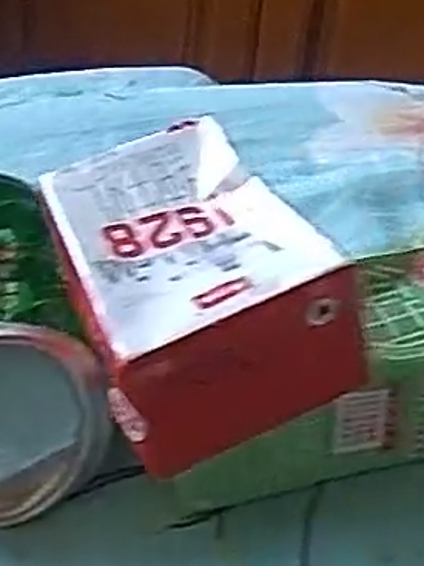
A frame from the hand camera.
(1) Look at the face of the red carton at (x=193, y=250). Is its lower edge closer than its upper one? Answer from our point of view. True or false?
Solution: True
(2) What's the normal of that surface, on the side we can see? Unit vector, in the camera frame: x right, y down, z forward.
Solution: [-0.17, -0.79, -0.59]
